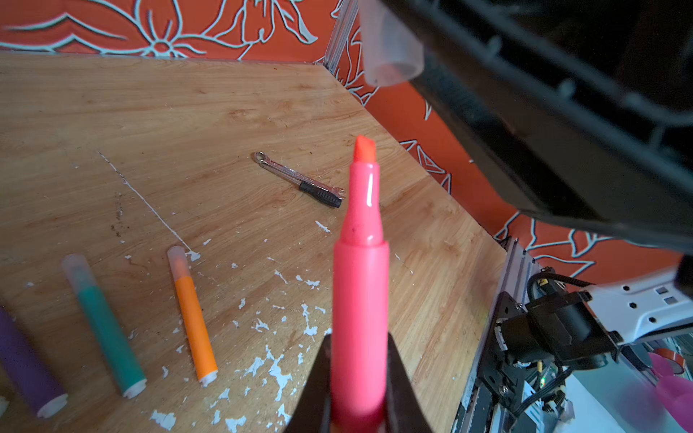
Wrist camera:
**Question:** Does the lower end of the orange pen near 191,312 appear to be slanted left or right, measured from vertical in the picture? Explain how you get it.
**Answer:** Ends: lower 210,384; upper 174,246
Result: right

